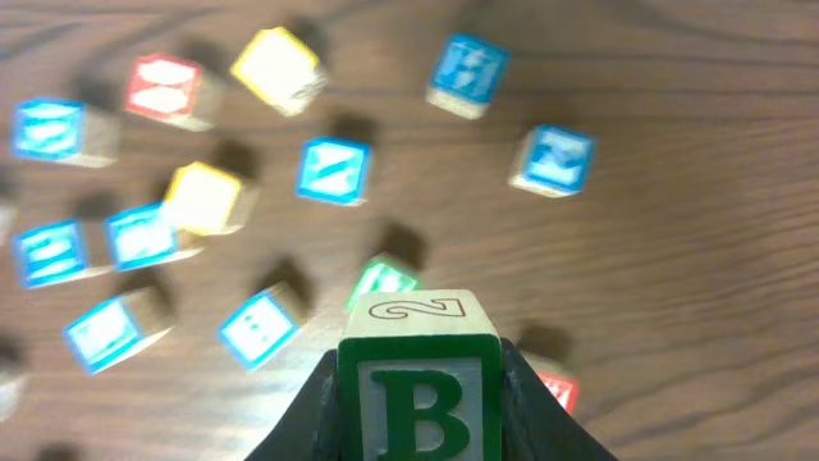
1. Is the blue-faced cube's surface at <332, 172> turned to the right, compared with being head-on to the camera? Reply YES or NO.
NO
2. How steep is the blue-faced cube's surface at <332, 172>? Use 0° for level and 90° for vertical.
2 degrees
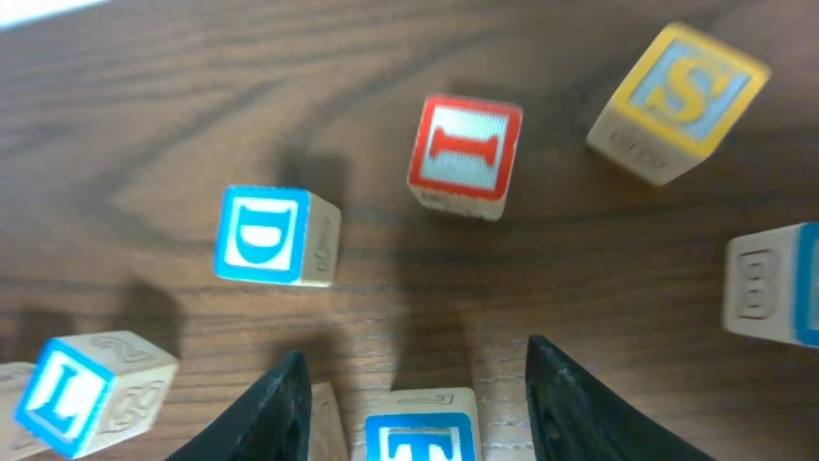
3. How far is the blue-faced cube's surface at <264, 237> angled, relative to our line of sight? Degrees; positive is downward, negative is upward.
-10
